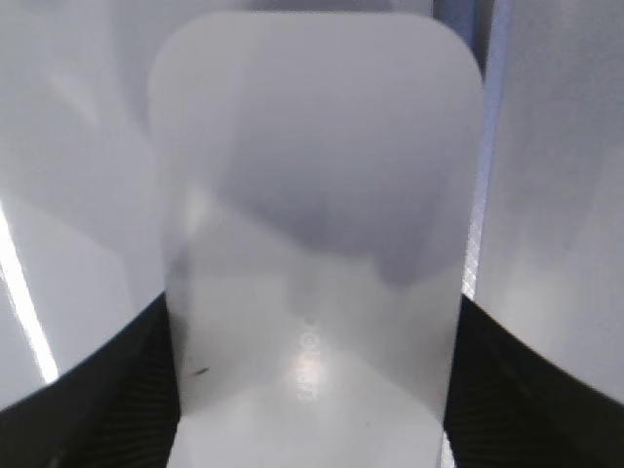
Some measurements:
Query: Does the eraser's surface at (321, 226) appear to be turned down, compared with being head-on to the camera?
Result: yes
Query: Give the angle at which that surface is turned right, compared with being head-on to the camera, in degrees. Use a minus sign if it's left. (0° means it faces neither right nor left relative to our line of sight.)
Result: 1
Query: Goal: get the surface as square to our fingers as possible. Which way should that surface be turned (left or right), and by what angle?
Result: turn it 1 deg right
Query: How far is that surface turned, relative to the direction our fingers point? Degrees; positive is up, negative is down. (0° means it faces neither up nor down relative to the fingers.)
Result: 7
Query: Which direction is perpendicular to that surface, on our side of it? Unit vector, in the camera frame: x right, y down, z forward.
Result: (0.00, 0.34, -0.94)
